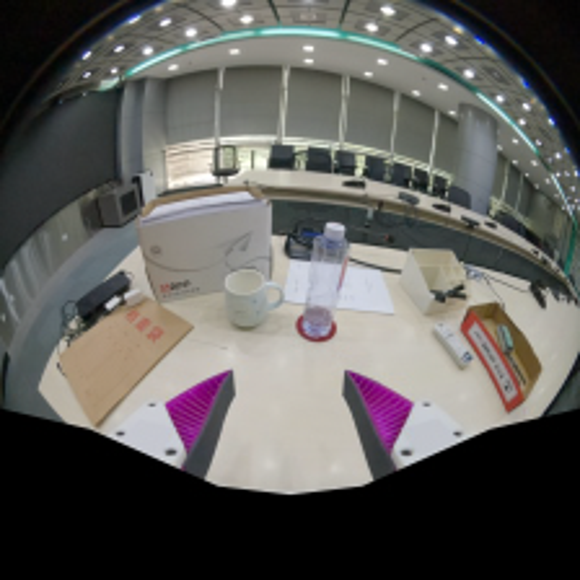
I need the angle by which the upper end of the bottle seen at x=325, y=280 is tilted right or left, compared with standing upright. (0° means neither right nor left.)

0°

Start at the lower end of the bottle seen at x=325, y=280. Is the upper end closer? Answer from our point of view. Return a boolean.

true

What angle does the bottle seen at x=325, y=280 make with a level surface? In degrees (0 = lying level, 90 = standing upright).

86°

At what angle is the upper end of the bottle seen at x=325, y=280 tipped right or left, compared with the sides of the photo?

11° right

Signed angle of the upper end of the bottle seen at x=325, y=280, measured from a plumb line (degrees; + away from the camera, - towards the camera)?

4

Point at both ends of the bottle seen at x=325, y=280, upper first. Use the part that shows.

x=336, y=223 and x=313, y=338

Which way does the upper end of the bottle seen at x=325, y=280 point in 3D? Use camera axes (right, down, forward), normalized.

x=0.08, y=-0.82, z=-0.56

